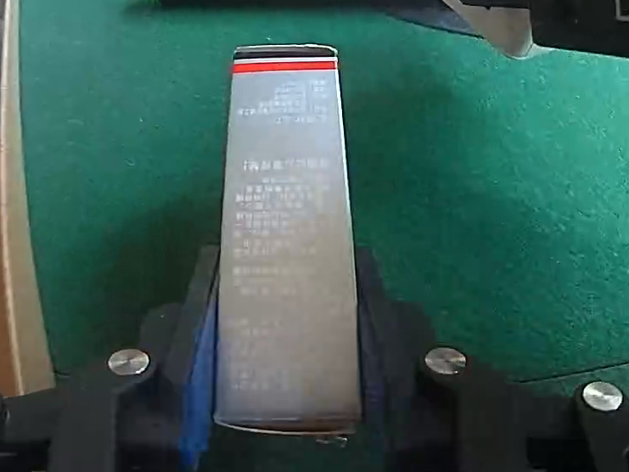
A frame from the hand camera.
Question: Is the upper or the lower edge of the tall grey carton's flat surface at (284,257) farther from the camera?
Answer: the upper edge

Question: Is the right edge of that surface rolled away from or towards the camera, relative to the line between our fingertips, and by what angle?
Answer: 3 deg towards the camera

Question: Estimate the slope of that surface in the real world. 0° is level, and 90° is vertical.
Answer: 3 deg

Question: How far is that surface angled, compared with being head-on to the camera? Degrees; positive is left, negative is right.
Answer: 3

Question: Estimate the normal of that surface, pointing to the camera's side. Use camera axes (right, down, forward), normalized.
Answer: (0.01, -0.43, -0.90)

